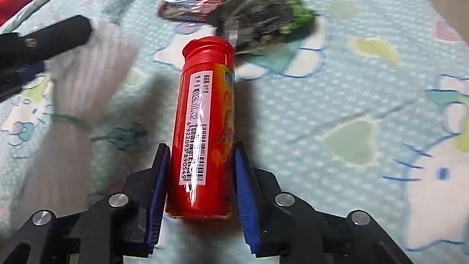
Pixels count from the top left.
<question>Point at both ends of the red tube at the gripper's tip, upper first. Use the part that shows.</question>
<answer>(210, 36) and (196, 220)</answer>
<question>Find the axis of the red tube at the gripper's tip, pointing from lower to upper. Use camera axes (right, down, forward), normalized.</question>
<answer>(0.01, -0.92, 0.38)</answer>
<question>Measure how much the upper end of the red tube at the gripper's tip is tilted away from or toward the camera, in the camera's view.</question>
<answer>27 deg away from the camera</answer>
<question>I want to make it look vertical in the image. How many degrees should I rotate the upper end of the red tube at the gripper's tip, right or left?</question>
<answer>turn it 4 deg left</answer>
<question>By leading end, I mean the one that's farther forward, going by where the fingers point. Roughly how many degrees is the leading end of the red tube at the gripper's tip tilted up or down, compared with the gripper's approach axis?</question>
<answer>43 deg up</answer>
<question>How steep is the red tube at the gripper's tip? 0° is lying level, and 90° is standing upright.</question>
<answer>4 deg</answer>
